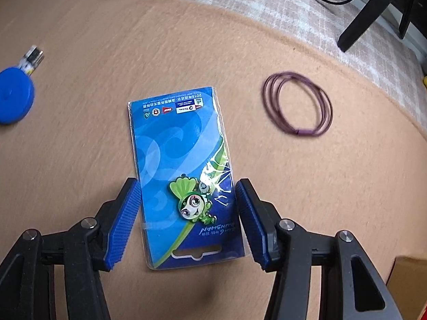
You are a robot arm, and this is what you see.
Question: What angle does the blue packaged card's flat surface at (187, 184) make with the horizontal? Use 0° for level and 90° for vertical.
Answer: 4 degrees.

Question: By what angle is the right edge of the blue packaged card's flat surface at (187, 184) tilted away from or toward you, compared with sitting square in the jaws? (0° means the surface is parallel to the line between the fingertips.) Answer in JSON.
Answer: {"direction": "toward", "degrees": 5}

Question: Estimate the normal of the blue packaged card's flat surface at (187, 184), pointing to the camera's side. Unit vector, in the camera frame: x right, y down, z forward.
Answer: [0.04, -0.15, -0.99]

